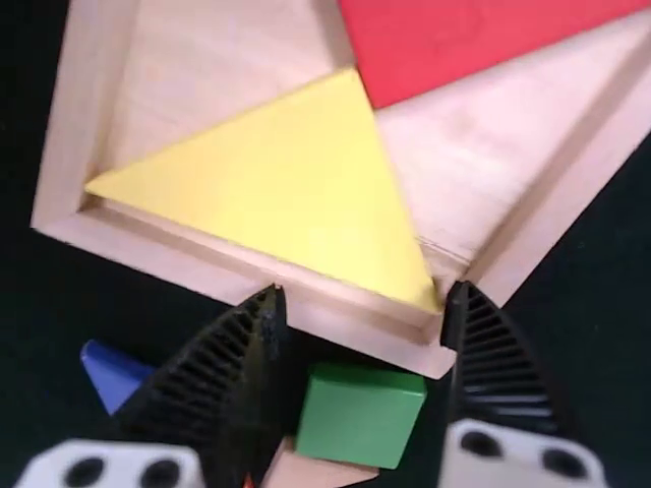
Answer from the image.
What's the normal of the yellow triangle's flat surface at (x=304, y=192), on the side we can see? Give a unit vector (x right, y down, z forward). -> (0.00, 0.48, -0.88)
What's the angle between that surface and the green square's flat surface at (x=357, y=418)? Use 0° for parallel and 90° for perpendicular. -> 1°
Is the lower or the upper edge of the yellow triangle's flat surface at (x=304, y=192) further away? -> lower
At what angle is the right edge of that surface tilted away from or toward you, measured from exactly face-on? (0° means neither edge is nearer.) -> 3° toward
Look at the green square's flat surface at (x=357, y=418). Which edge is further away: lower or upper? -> lower
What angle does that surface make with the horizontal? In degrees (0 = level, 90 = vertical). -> 2°
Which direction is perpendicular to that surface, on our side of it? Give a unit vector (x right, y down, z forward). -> (0.01, 0.46, -0.89)
